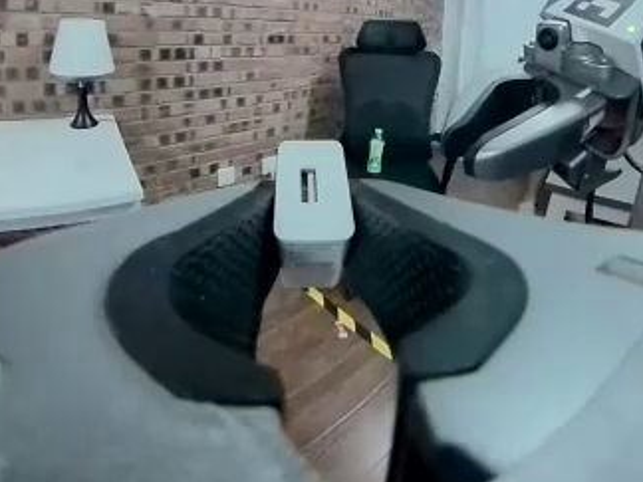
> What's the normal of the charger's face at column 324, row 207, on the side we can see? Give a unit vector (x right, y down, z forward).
(0.02, -0.45, -0.89)
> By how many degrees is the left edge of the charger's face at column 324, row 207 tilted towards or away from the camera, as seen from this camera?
Towards the camera by 1 deg
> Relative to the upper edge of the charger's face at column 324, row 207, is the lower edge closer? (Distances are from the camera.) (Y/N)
Y
